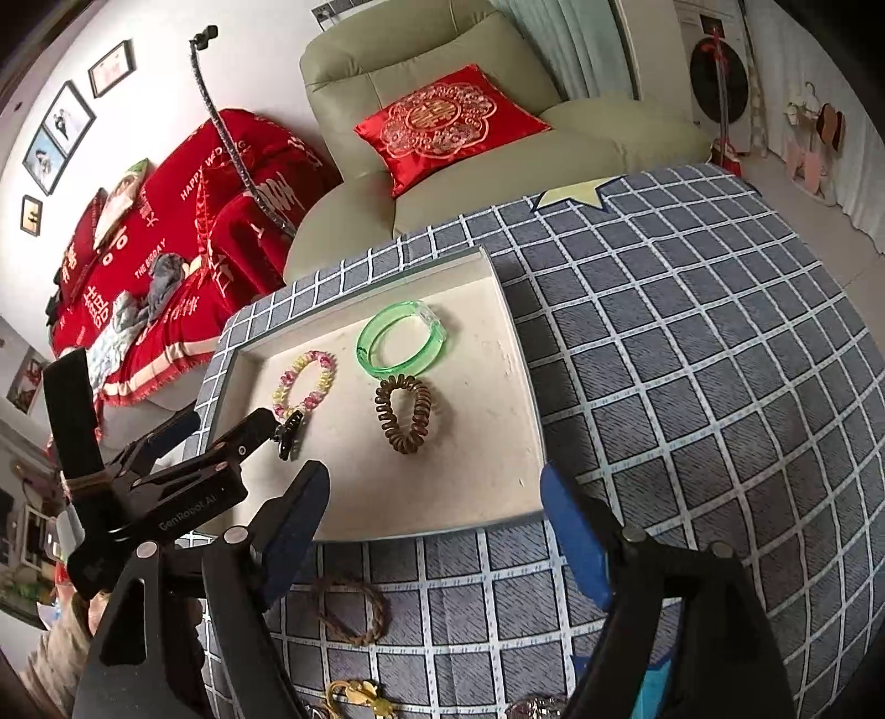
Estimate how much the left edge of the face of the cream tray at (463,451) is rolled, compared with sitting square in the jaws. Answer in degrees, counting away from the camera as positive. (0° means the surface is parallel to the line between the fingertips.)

21

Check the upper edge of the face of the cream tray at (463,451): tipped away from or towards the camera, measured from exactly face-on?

away

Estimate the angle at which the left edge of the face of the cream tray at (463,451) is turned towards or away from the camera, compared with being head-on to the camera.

18 degrees away

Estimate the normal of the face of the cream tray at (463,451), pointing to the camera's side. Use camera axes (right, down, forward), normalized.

x=-0.34, y=-0.55, z=-0.76

